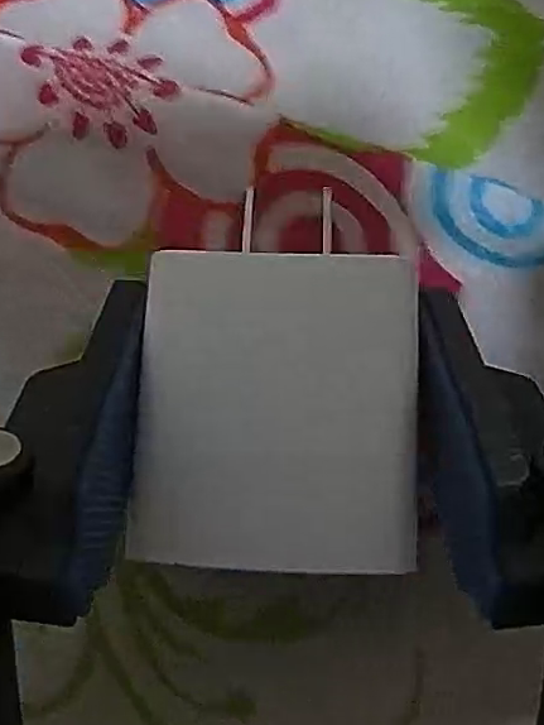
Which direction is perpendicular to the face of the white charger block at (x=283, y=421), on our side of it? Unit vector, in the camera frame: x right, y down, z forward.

x=-0.07, y=-0.10, z=-0.99

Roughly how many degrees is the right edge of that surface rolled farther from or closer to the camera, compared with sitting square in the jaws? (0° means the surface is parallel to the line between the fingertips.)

Closer to the camera by 5°

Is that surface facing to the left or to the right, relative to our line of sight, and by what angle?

To the left by 3°

